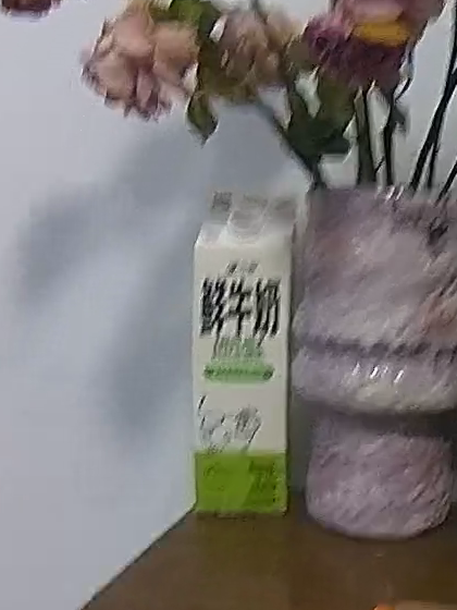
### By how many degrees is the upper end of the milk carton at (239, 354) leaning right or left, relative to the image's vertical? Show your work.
Ends: upper (247, 196); lower (240, 513)
Result: 1 degree right

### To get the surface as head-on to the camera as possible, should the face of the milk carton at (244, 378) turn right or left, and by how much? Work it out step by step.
Normal (right, down, forward): (-0.17, 0.09, -0.98)
Result: turn it 9 degrees right

